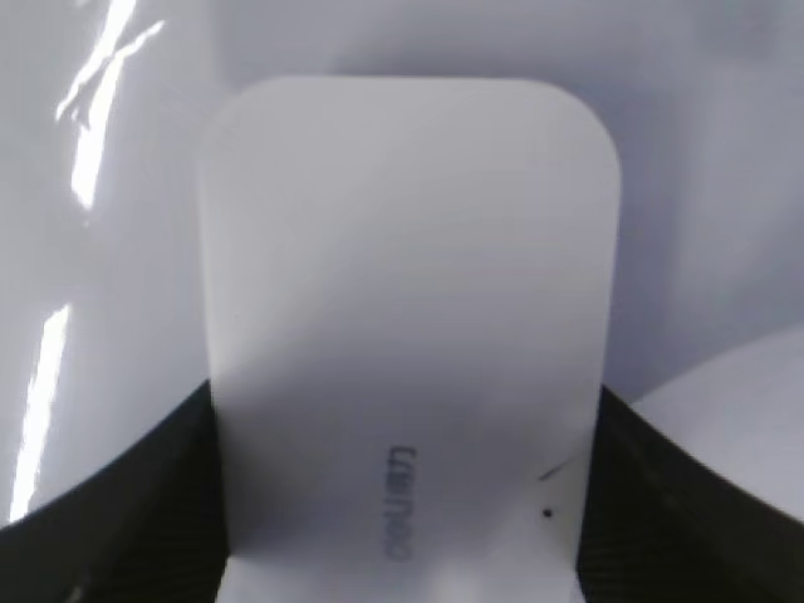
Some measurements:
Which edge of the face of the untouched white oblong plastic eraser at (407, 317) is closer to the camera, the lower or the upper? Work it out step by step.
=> Normal (right, down, forward): (-0.10, 0.35, -0.93)
Result: The upper edge
